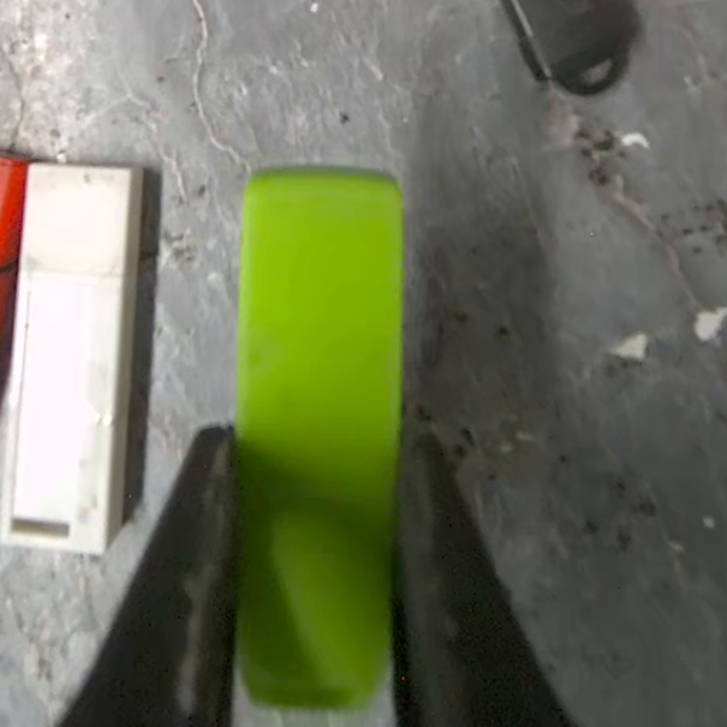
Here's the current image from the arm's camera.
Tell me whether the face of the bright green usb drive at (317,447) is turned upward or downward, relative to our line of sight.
down
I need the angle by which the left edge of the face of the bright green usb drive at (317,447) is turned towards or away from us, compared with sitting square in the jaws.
away by 1°
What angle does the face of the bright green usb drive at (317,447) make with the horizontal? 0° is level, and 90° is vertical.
5°
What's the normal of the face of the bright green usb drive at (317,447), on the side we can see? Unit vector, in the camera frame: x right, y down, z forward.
x=0.03, y=0.30, z=-0.95
